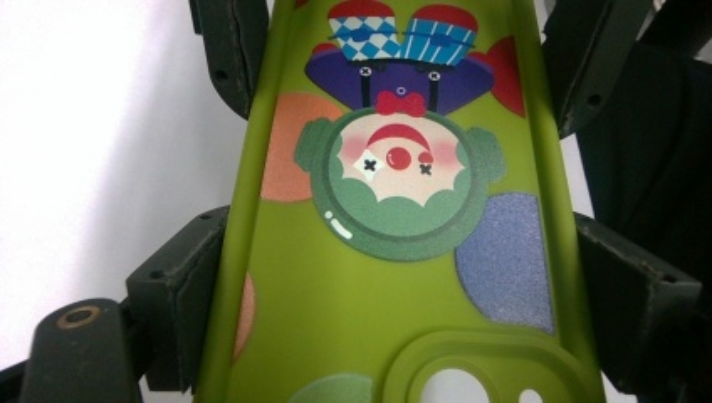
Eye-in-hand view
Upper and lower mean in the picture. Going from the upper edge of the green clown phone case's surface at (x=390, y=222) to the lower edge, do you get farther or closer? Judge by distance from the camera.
Closer

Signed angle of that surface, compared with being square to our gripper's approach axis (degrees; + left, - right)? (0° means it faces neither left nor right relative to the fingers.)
1

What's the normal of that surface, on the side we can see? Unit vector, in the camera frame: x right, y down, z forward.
(-0.01, -0.40, -0.91)

